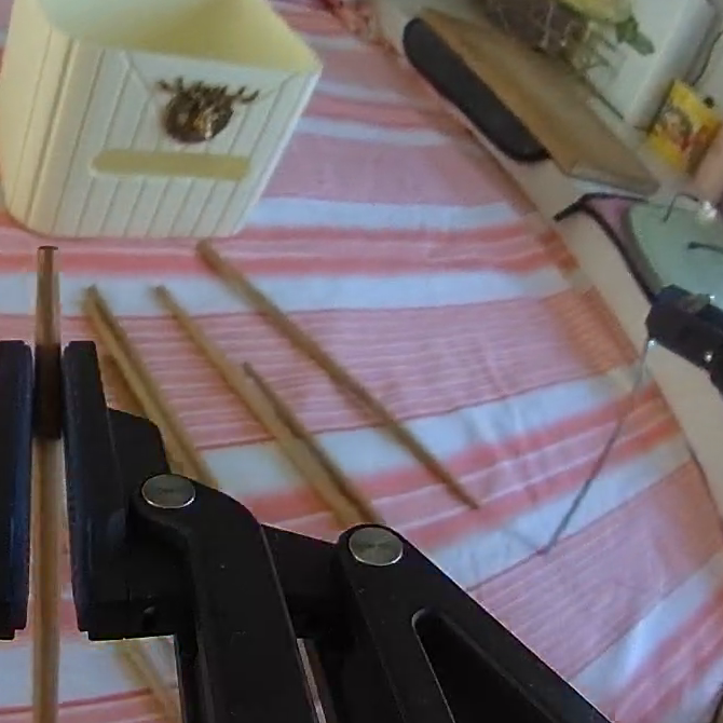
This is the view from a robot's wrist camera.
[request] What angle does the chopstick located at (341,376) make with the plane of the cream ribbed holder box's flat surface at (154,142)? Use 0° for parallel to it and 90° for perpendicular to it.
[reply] 59 degrees
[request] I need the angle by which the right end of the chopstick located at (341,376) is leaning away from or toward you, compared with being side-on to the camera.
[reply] 1 degree away
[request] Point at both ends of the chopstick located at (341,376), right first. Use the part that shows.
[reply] (478,509) and (197,244)
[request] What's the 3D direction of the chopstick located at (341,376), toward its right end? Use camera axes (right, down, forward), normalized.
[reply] [0.74, 0.67, 0.03]
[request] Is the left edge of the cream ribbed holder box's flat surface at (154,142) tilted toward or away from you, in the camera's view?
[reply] toward
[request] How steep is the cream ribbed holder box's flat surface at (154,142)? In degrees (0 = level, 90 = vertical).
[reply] 90 degrees
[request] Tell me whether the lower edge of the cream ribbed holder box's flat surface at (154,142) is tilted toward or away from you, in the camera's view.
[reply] away
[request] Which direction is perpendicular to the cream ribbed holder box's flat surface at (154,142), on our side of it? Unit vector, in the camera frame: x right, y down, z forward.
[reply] [0.43, 0.81, -0.39]
